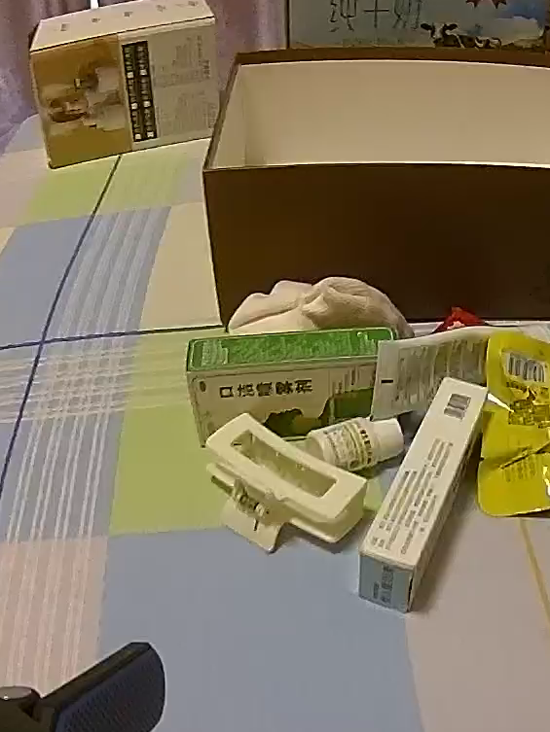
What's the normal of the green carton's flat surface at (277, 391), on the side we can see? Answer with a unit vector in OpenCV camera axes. x=0.02, y=0.60, z=-0.80
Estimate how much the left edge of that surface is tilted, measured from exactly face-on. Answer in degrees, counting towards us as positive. 1
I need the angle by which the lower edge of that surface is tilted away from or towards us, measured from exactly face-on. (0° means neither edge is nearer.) 39° away from us
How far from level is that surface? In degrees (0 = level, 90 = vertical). 86°
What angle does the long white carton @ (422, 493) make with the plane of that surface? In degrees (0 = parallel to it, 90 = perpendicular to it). 62°
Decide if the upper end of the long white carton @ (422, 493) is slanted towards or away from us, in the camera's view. away from us
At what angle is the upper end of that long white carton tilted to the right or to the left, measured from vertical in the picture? 23° to the right
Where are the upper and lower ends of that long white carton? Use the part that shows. (469, 381) and (374, 604)
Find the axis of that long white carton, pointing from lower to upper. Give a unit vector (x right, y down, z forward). x=0.44, y=-0.63, z=0.64
